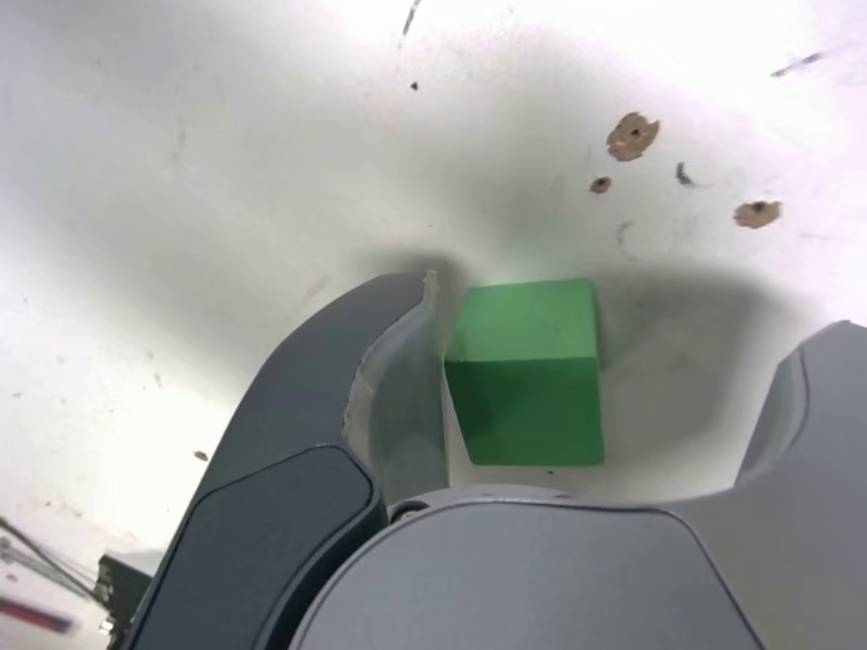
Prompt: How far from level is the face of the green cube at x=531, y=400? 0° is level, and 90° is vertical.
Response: 6 degrees

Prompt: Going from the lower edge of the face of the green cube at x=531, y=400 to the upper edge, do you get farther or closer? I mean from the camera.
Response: Closer

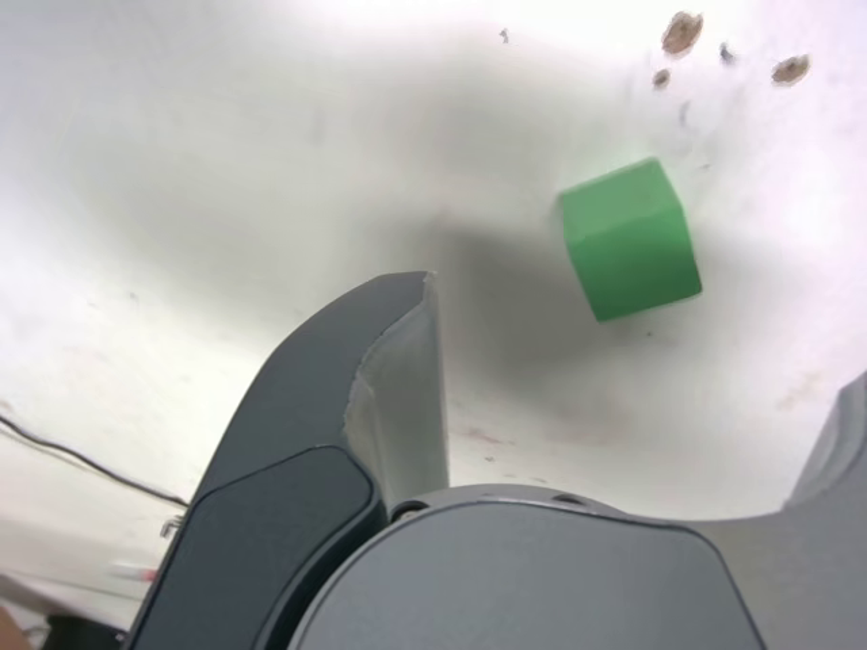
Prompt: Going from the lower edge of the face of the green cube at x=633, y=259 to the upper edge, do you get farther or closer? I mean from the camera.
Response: Closer

